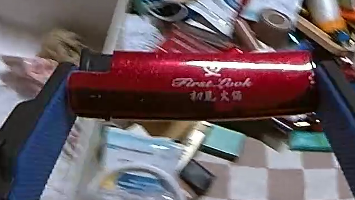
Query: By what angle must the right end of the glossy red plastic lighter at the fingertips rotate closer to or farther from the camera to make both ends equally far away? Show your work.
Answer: Ends: right 316,79; left 68,85
Axis, left to right (right, down, forward): (1.00, -0.02, 0.02)
Result: Turn it 4° closer to the camera.
